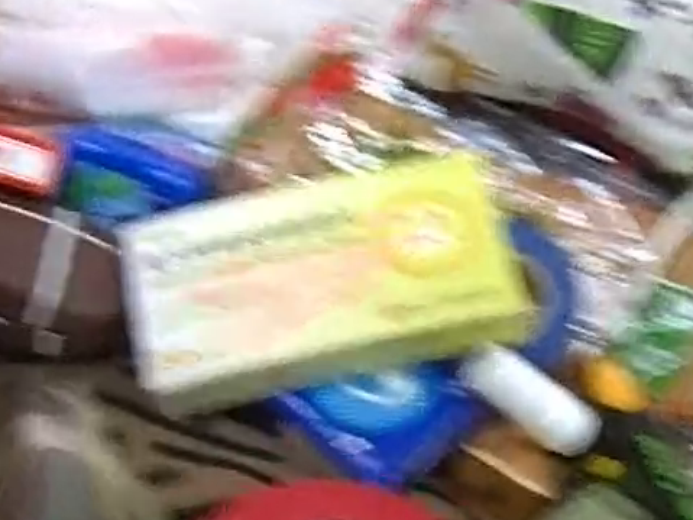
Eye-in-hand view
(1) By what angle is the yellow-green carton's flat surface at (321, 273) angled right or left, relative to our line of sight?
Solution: Left by 7 degrees.
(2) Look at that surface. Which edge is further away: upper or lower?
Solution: The upper edge.
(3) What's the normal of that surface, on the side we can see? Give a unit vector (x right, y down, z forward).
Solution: x=-0.09, y=-0.52, z=-0.85
